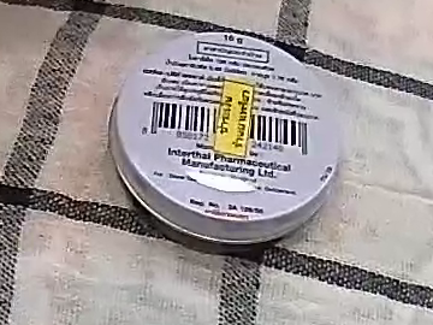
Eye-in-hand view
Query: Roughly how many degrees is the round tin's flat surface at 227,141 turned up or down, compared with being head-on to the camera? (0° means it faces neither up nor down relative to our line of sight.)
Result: 31 degrees up
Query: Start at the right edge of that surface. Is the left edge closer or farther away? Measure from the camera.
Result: Closer
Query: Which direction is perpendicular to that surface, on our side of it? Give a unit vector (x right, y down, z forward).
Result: x=0.14, y=-0.48, z=-0.87
